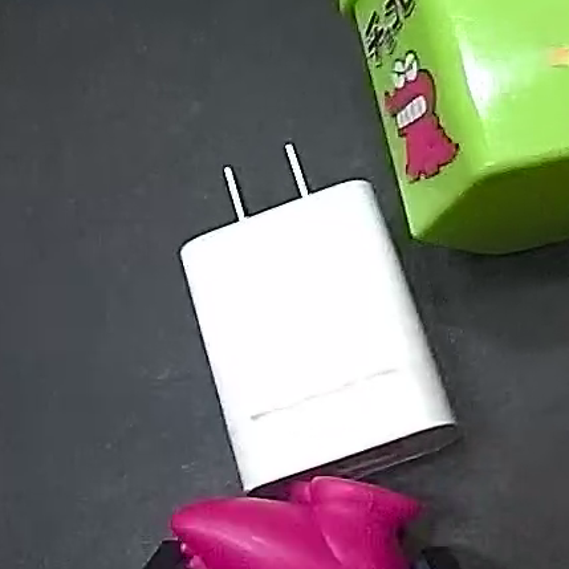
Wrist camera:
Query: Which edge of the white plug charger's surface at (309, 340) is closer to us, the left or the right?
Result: right
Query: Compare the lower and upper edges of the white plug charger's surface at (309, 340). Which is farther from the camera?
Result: upper
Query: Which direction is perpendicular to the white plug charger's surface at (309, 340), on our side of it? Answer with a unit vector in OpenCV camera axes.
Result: (-0.27, -0.32, -0.91)
